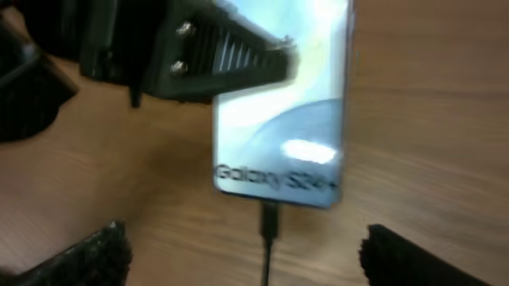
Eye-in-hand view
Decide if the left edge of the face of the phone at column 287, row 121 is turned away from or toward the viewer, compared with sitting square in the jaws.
Away.
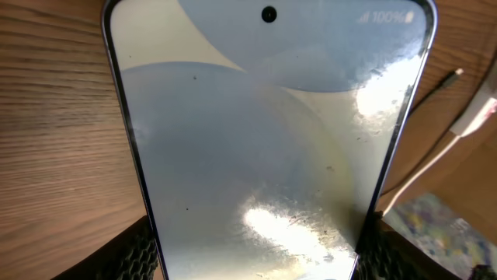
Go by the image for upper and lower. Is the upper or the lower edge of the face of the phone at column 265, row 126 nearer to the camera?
Upper.
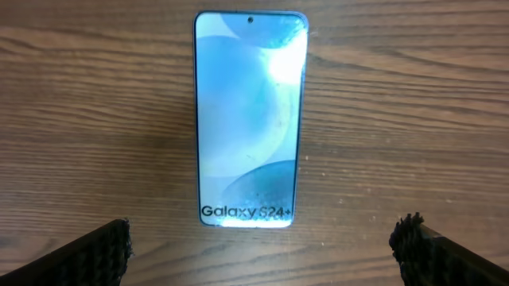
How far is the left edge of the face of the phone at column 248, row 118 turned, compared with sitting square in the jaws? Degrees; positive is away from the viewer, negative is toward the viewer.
-2
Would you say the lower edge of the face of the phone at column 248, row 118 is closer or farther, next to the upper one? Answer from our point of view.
Farther.
